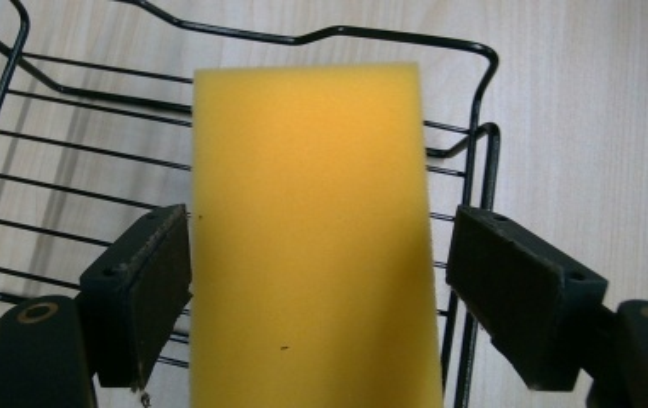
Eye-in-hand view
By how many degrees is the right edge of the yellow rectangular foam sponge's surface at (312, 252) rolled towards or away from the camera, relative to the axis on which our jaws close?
towards the camera by 2°

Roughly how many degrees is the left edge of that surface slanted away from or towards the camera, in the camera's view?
towards the camera by 2°

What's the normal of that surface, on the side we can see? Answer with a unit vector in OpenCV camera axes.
[0.07, -0.13, -0.99]

